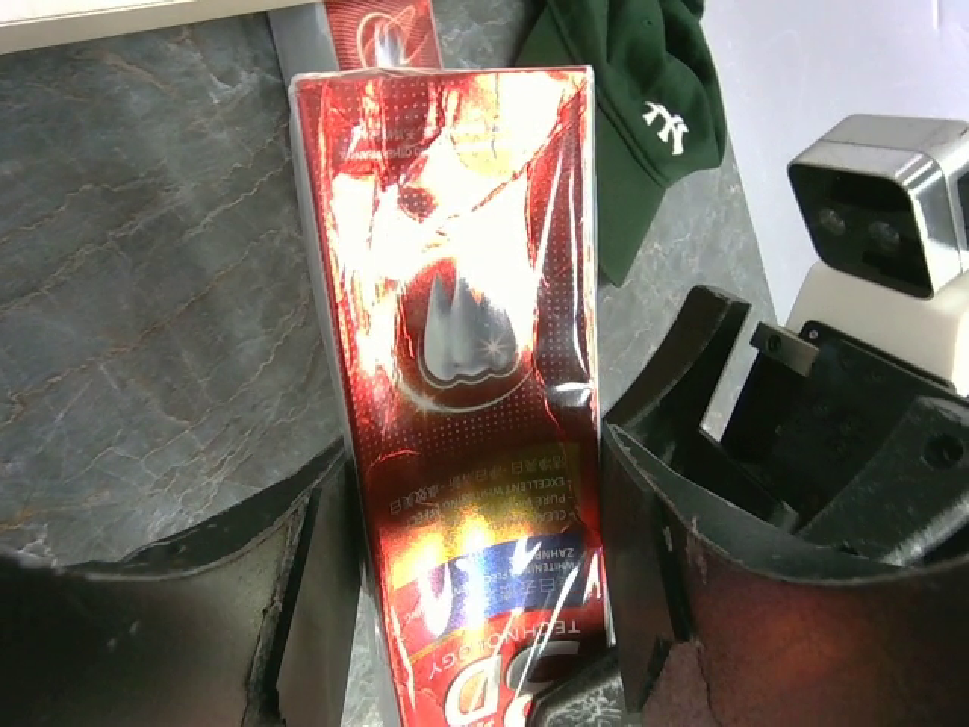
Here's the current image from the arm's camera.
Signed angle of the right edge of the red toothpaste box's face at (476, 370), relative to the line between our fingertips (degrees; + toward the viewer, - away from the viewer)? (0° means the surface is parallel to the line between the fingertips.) -15
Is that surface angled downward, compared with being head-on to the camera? yes
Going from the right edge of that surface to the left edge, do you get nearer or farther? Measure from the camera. nearer
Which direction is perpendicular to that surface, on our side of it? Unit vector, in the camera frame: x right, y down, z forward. (0.24, 0.22, -0.95)
